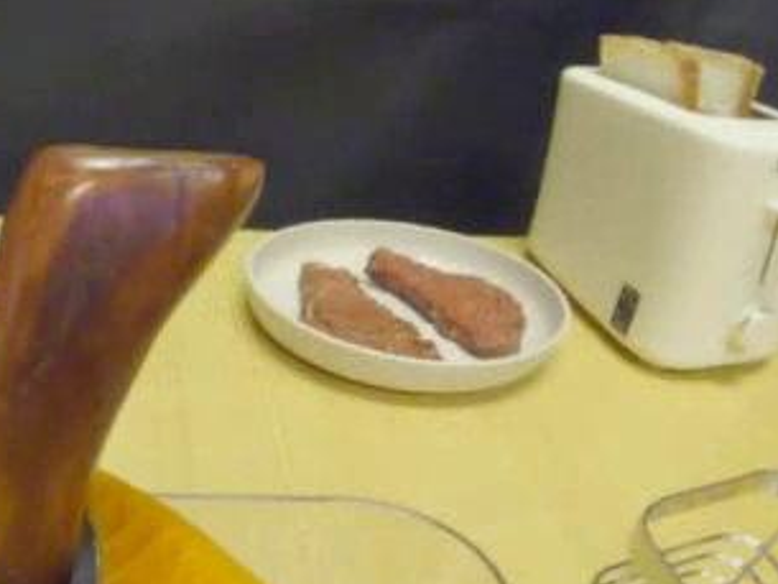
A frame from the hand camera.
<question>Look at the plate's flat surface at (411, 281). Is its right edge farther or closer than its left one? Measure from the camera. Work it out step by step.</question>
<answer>Normal (right, down, forward): [0.15, -0.87, -0.47]
Result: Farther.</answer>
